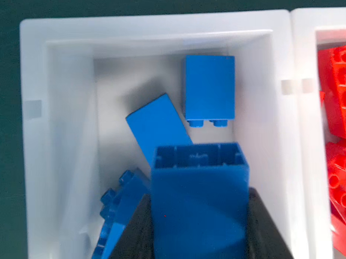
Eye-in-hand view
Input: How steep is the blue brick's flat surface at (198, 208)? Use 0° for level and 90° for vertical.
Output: 7 degrees
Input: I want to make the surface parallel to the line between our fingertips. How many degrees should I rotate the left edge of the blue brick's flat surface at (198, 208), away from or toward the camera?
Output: Turn it away from the camera by 5 degrees
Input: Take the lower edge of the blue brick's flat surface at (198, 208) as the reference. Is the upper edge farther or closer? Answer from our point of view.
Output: Closer
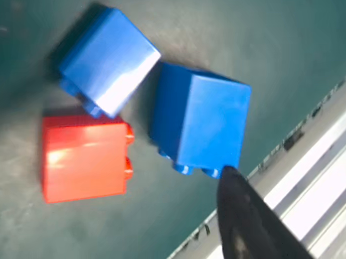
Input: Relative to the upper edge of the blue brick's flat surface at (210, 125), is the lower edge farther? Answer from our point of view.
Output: Yes
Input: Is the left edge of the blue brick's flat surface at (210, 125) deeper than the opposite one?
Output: No
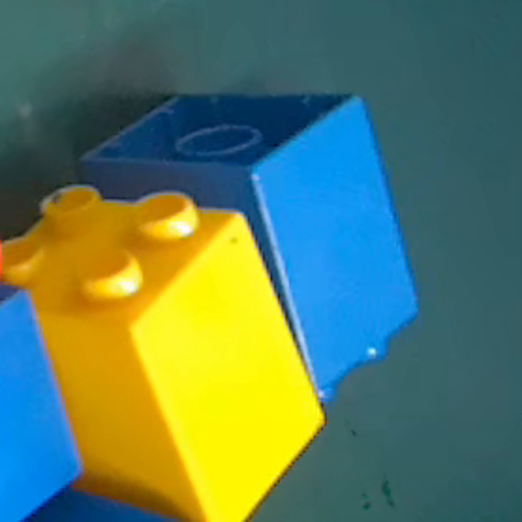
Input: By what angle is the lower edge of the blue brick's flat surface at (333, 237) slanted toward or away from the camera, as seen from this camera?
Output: Away by 5 degrees
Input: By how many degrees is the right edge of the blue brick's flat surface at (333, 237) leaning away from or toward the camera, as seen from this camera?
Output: Away by 60 degrees
